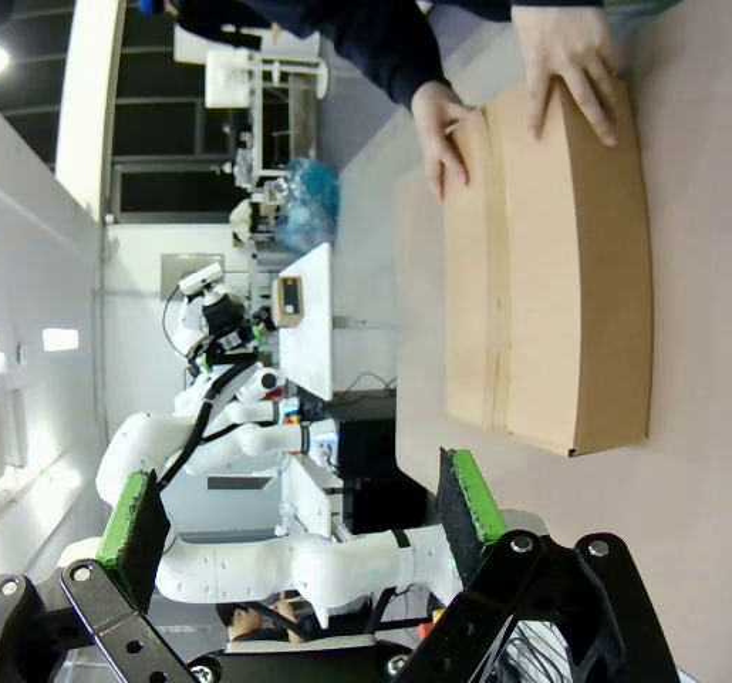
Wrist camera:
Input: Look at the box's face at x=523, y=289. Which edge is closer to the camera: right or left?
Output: the right edge
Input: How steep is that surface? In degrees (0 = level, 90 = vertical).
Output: 2°
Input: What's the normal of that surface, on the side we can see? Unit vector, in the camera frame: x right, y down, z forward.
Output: (-0.96, 0.03, -0.28)
